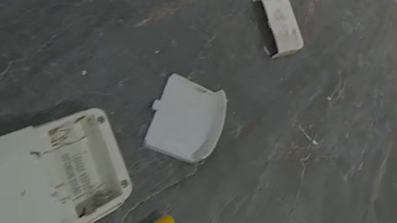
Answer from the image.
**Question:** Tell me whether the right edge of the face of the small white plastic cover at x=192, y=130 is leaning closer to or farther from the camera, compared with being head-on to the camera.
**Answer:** Farther from the camera

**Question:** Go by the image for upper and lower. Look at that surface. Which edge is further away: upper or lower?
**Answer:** The upper edge

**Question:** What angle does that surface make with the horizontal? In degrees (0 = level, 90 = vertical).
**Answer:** 2 degrees

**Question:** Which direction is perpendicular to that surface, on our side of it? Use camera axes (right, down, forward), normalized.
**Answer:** (0.57, -0.32, -0.76)

